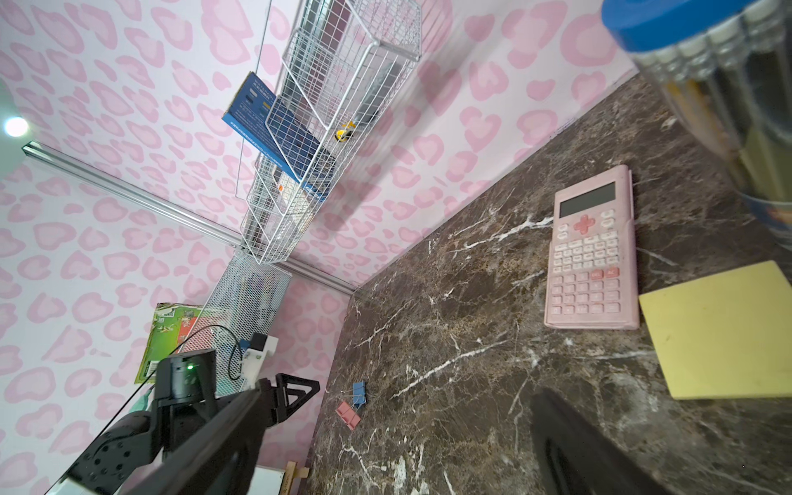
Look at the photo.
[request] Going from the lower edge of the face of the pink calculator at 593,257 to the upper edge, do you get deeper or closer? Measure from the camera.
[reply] deeper
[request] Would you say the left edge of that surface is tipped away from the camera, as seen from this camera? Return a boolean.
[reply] true
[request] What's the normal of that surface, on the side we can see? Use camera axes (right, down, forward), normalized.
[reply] (-0.83, -0.43, -0.35)
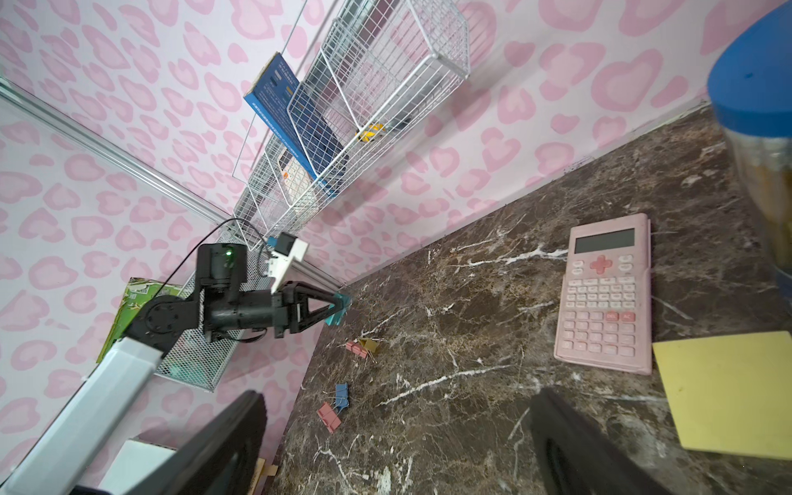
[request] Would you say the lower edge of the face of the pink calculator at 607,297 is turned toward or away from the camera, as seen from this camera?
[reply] toward
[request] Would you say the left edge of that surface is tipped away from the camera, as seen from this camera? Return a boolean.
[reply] true
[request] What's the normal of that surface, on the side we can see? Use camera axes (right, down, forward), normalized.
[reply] (-0.75, -0.52, -0.41)
